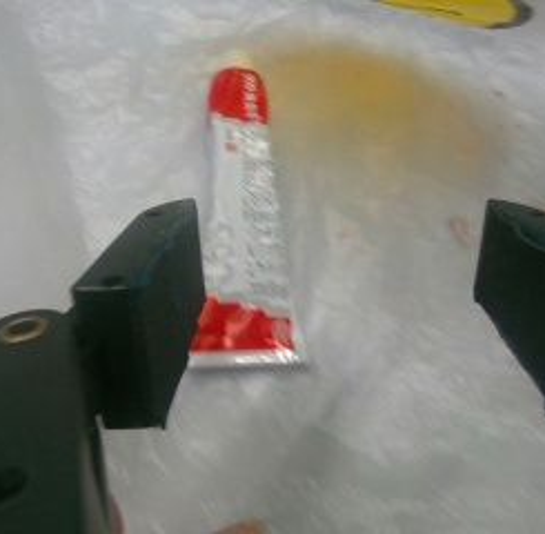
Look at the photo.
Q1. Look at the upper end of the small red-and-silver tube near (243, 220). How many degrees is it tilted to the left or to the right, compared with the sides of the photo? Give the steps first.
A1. Ends: upper (233, 67); lower (253, 365)
Result: 4° left

